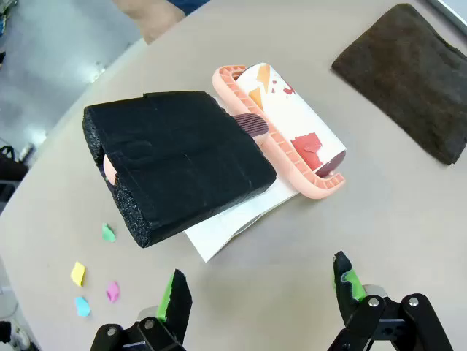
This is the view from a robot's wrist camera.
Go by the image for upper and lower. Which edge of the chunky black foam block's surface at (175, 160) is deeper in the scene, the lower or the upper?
Upper.
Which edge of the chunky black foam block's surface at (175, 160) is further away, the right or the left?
Right.
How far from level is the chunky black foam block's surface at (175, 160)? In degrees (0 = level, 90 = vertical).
43 degrees.
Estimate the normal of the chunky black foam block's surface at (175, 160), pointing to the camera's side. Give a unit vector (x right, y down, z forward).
[0.41, -0.56, -0.72]
